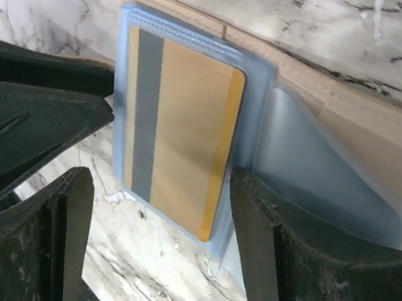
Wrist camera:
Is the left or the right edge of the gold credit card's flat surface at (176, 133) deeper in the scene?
the left edge

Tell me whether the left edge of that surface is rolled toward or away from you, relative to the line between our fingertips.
away from me

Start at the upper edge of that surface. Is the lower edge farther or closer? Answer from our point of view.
farther

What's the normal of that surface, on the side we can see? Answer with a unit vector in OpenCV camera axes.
[-0.63, 0.37, -0.68]

